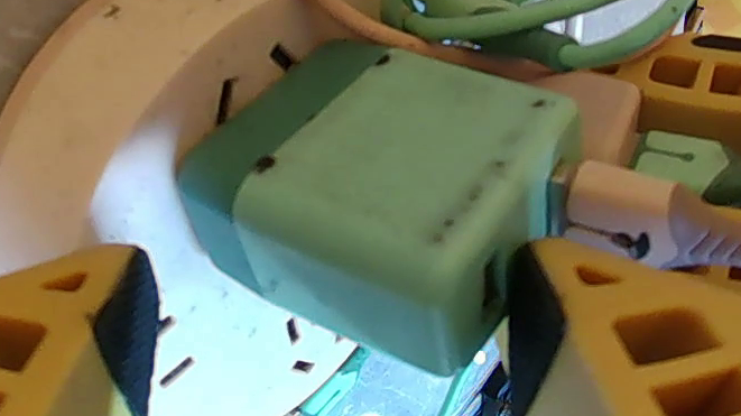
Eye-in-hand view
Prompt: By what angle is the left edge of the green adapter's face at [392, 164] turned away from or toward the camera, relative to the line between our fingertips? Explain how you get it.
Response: Normal (right, down, forward): [-0.10, -0.66, -0.75]
Line between the fingertips: [0.99, -0.04, 0.13]
Result: Away from the camera by 10°.

